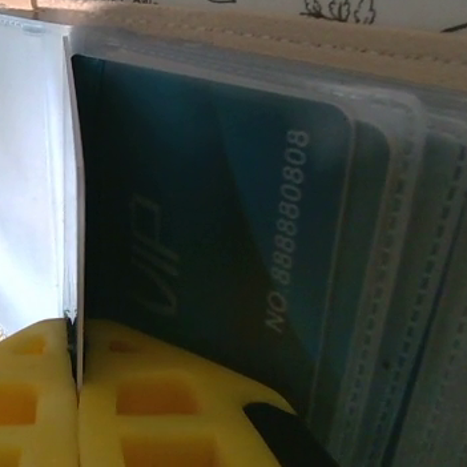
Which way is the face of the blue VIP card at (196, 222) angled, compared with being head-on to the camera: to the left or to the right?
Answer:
left
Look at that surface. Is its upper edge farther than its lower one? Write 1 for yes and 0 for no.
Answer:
0
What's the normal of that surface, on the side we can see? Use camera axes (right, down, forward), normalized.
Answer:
(-0.58, 0.30, -0.76)
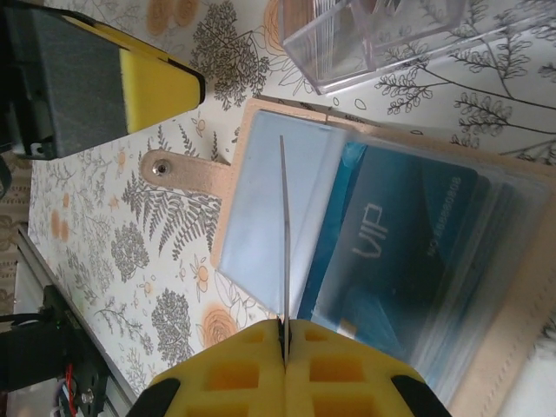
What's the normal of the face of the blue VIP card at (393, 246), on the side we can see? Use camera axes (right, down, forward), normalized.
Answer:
(-0.69, -0.01, -0.73)
